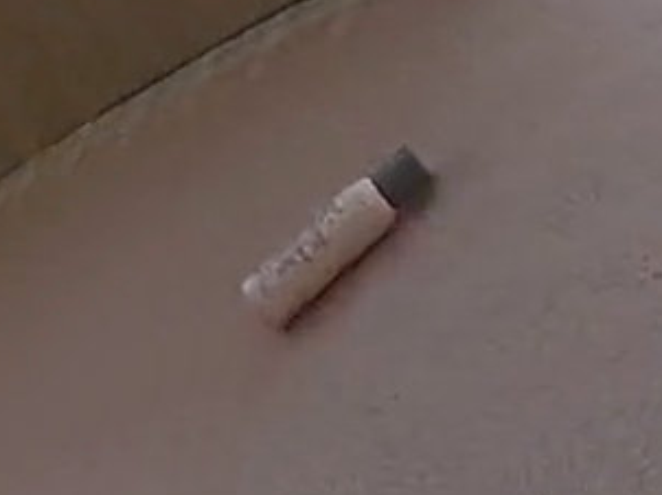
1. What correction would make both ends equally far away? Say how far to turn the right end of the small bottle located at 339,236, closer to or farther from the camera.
turn it 2 deg farther from the camera
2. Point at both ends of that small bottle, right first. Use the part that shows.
423,162 and 257,312
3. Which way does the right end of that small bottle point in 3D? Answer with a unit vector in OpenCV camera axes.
x=0.76, y=-0.65, z=-0.05
